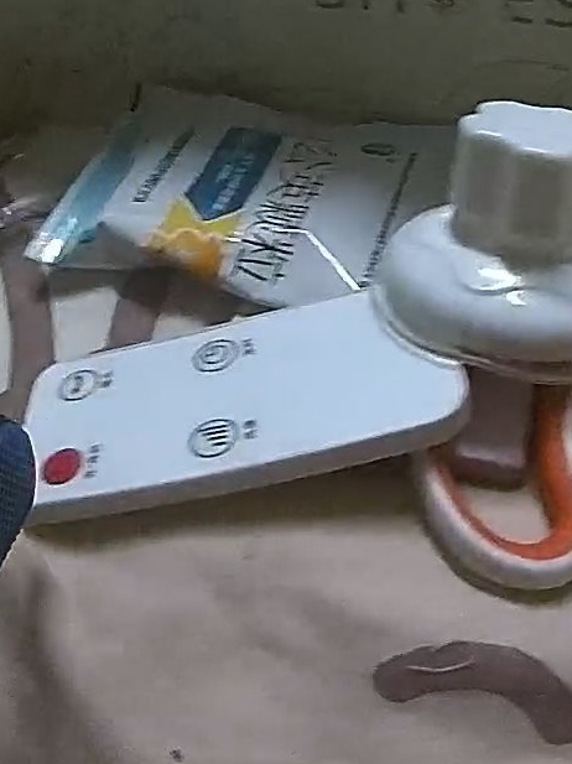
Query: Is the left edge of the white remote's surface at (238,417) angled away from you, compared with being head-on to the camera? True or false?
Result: True
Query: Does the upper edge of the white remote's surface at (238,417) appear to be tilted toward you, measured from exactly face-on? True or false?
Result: False
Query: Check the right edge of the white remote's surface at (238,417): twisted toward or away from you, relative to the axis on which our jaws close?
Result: Toward
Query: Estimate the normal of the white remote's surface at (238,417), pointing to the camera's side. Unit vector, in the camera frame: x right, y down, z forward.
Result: (-0.28, -0.68, -0.68)
